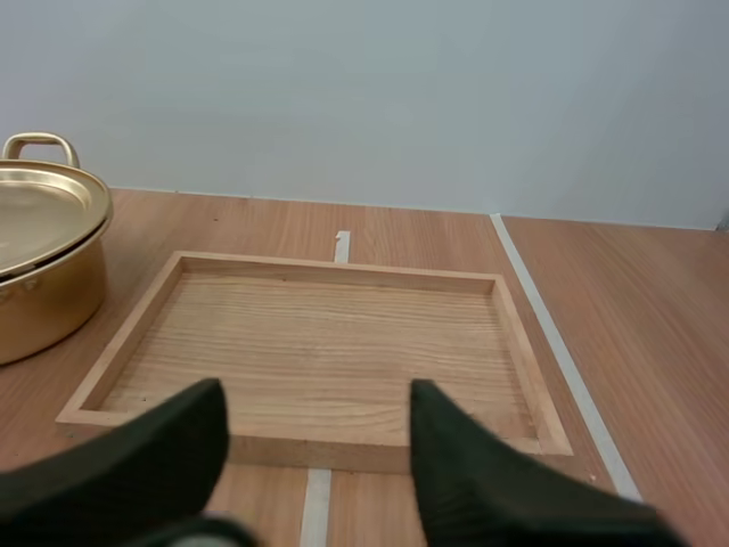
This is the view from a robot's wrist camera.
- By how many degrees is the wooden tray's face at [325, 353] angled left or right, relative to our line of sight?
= right by 1°
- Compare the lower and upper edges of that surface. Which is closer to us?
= lower
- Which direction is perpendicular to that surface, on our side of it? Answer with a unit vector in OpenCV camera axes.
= (0.07, -0.81, -0.58)
